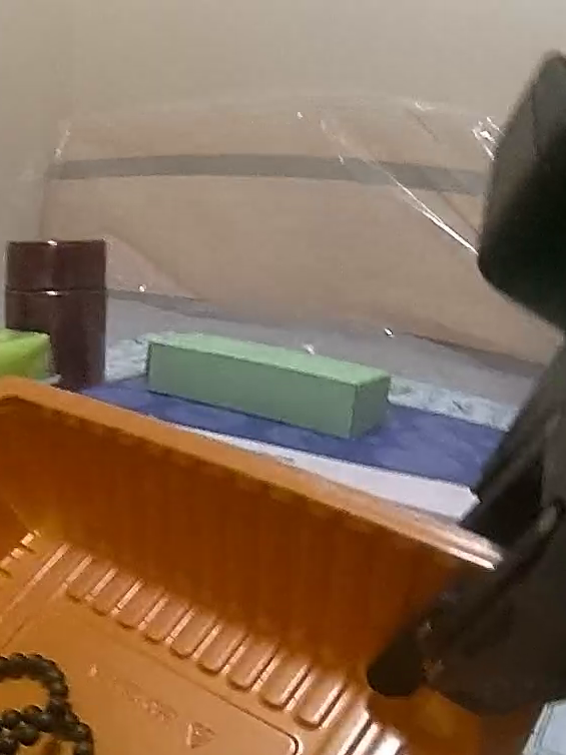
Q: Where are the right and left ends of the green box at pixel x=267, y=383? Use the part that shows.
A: x=386, y=413 and x=147, y=357
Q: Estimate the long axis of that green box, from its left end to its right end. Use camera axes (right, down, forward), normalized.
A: [0.88, 0.20, -0.42]
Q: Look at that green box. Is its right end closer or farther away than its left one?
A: closer
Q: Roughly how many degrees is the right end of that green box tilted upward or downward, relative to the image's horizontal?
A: 13 deg down
